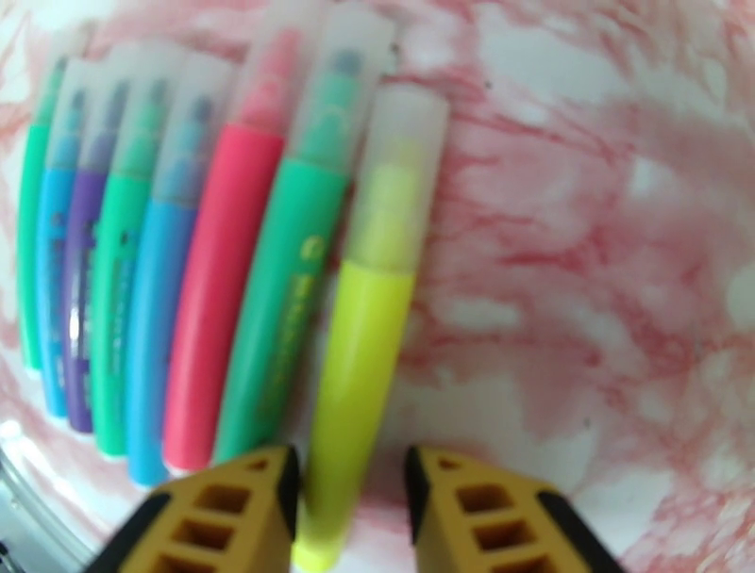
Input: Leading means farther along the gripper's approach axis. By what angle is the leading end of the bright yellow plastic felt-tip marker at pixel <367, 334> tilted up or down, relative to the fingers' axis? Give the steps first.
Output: Ends: upper <415, 86>; lower <312, 572>
Axis, lower to upper (right, down, forward): (0.20, -0.97, -0.14)
Fingers: (-0.05, -0.49, 0.87)
Result: up by 69 degrees
